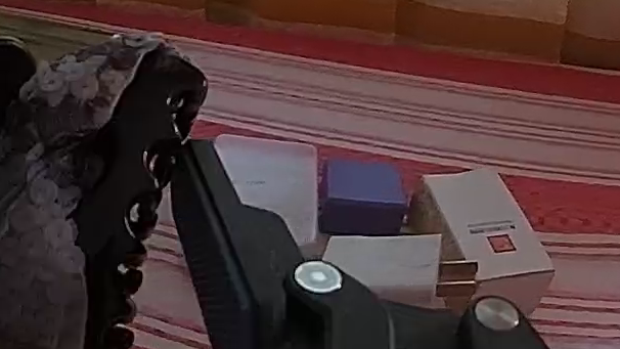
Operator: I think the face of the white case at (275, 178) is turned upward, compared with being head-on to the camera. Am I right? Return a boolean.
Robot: True
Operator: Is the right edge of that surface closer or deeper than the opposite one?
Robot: Deeper
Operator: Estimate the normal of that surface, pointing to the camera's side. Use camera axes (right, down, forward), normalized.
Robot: x=0.15, y=-0.81, z=-0.57
